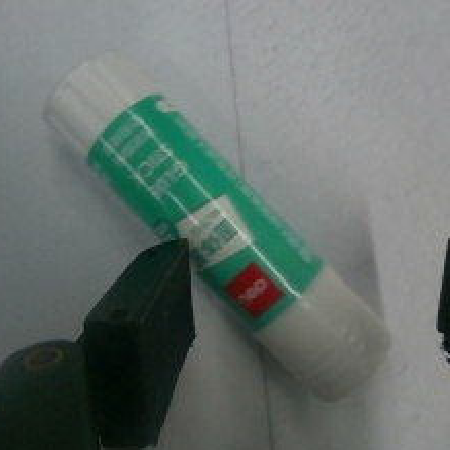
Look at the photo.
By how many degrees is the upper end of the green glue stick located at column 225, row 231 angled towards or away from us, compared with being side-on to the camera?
0°
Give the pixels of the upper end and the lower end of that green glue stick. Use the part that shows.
column 73, row 70 and column 365, row 378
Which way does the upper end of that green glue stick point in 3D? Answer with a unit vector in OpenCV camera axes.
(-0.69, -0.73, 0.01)
